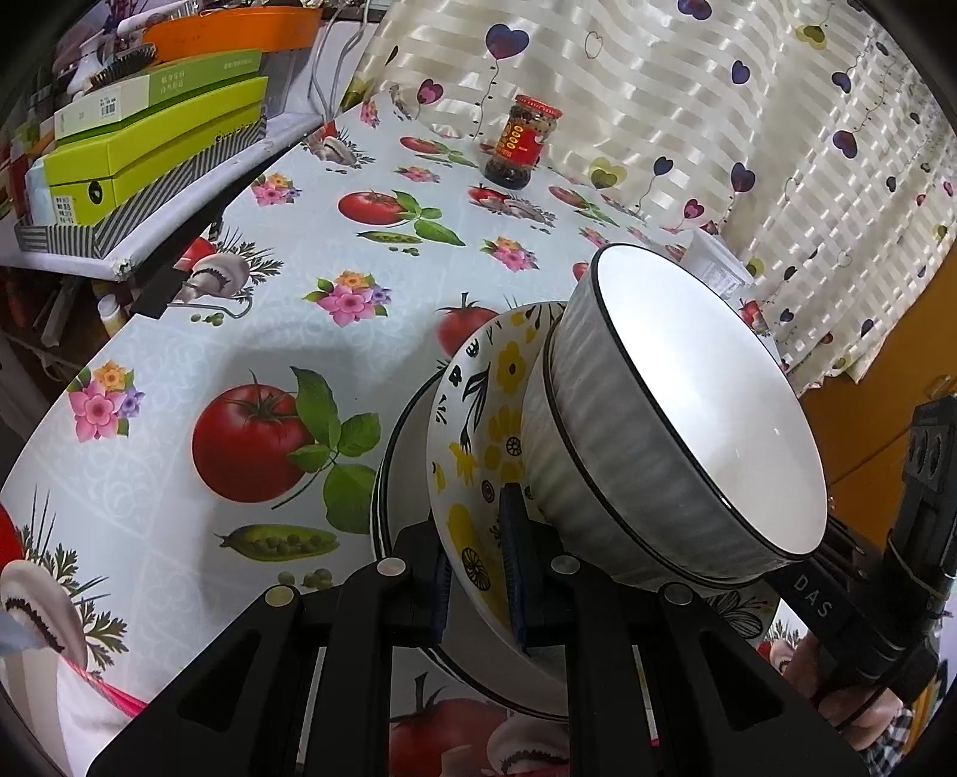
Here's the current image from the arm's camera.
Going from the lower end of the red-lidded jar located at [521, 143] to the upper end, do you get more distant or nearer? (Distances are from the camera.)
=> nearer
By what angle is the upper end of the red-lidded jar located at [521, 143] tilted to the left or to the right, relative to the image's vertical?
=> to the right by 23 degrees
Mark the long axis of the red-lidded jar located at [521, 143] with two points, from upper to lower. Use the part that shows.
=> [540, 100] and [504, 187]
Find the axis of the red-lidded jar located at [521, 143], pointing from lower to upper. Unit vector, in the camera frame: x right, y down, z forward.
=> [0.30, -0.57, -0.76]
